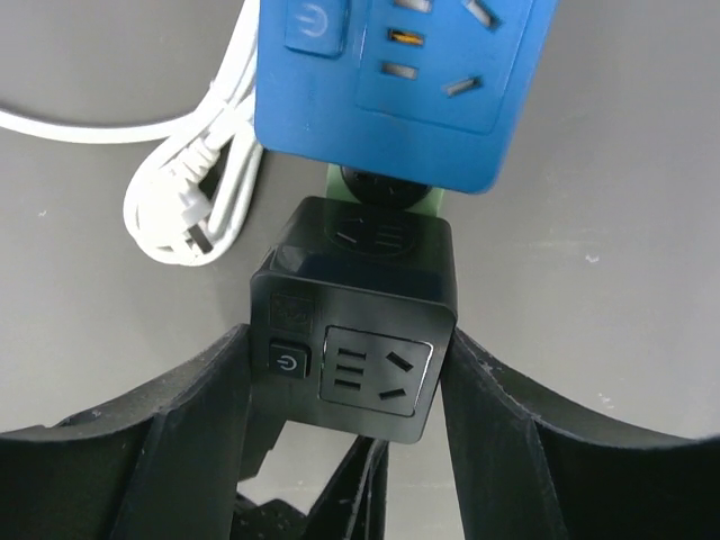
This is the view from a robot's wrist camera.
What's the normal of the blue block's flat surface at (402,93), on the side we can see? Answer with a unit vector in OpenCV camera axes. (-0.17, 0.44, -0.88)
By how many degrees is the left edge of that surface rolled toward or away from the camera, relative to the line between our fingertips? 10° away from the camera
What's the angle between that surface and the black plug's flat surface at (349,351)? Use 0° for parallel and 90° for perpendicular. 3°
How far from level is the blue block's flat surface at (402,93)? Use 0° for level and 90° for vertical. 5°
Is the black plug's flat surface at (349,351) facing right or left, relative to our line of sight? Left
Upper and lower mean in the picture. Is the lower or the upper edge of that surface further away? The lower edge
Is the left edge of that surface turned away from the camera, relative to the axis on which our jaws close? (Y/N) Y
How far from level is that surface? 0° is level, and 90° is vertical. 2°
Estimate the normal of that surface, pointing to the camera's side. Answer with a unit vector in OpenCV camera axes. (-0.16, 0.39, -0.91)
